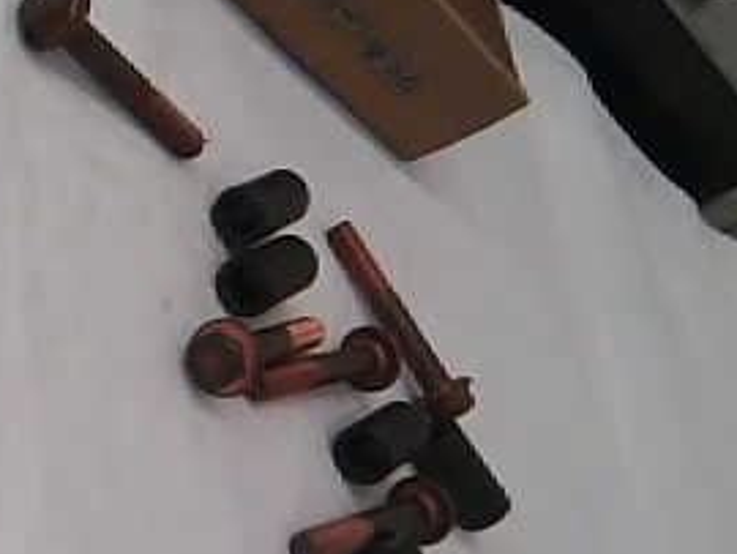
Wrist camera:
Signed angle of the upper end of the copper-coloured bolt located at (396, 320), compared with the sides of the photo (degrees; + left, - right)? 33
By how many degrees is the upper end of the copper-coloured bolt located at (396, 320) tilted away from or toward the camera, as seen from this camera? Toward by 5°
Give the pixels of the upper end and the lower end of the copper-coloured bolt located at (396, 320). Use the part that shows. (335, 227) and (460, 417)
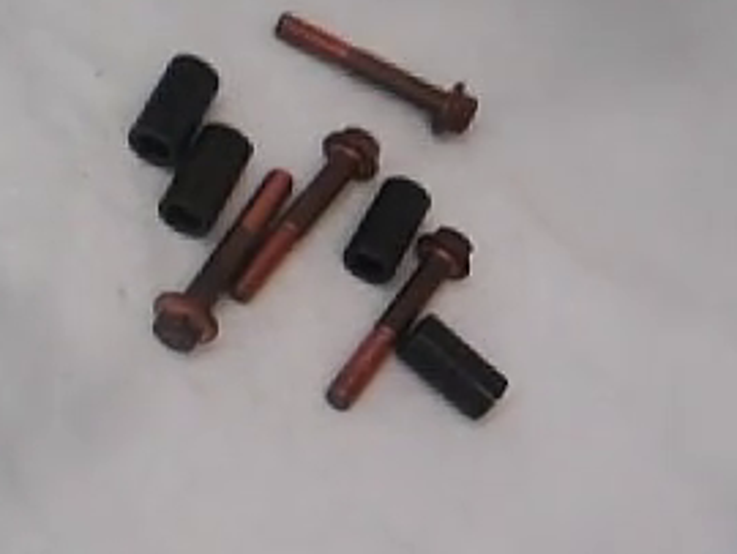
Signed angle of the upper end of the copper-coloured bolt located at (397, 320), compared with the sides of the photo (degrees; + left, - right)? -36
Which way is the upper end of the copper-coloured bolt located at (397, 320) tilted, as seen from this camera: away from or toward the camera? Away
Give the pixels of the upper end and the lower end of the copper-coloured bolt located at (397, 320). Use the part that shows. (461, 233) and (333, 407)
